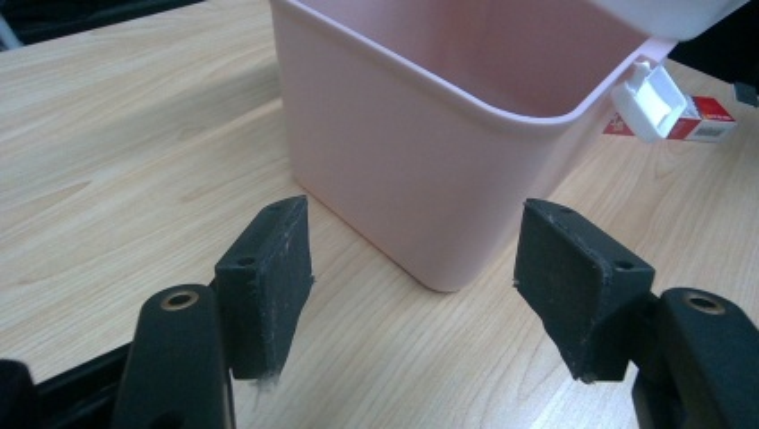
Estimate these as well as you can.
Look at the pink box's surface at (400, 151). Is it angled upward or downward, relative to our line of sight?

Down

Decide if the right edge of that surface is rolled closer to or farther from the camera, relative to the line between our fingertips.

Closer

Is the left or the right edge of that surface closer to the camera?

Right

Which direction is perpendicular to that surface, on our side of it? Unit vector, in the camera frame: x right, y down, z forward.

(-0.66, 0.55, -0.51)

